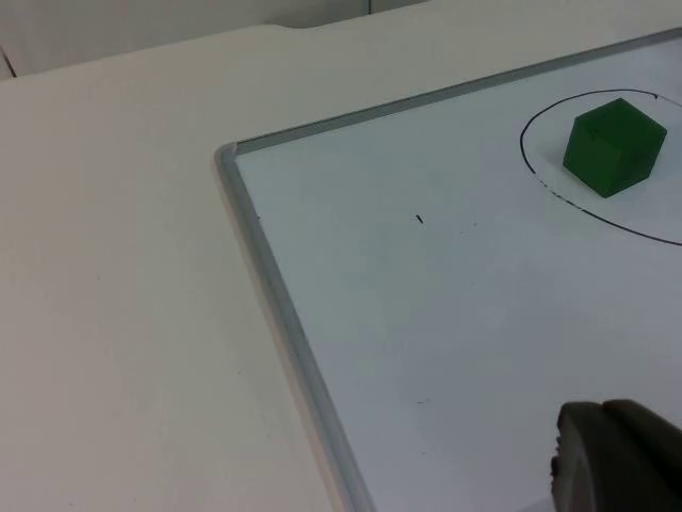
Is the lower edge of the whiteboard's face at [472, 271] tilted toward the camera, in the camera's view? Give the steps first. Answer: Normal (right, down, forward): (-0.04, -0.66, -0.75)
Result: yes
